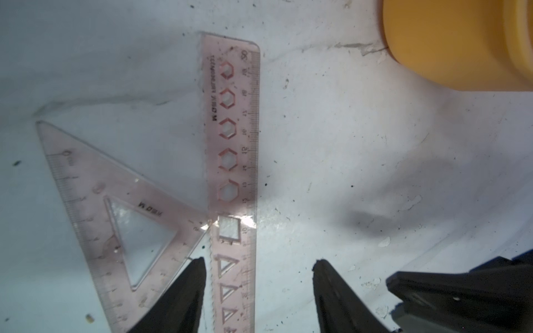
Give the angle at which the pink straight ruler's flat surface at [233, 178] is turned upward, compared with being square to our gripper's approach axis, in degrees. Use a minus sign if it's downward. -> 13
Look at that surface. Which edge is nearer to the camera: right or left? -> left
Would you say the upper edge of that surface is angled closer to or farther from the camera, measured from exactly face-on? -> closer
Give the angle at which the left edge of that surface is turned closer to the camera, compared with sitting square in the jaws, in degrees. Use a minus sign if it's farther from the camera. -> 21
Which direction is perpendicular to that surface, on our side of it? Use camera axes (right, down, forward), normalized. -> x=0.39, y=0.24, z=-0.89
